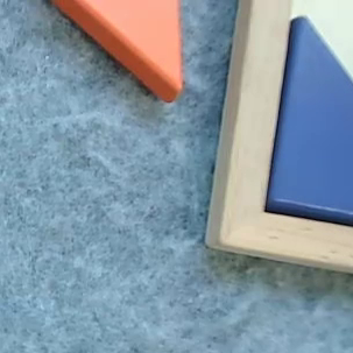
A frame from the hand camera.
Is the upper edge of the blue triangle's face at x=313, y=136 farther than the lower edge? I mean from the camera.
Yes

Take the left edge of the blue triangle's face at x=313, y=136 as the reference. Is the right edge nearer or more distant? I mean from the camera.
More distant

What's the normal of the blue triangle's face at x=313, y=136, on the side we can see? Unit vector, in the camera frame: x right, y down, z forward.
x=0.32, y=-0.24, z=-0.92

